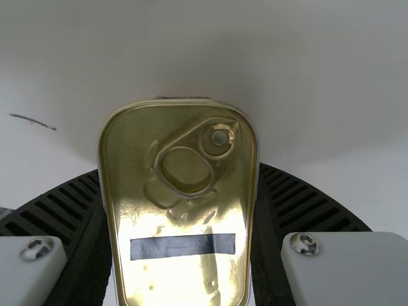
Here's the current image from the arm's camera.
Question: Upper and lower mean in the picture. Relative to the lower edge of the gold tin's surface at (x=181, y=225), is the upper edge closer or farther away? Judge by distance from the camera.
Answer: closer

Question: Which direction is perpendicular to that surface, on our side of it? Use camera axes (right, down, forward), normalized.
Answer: [0.07, 0.20, -0.98]

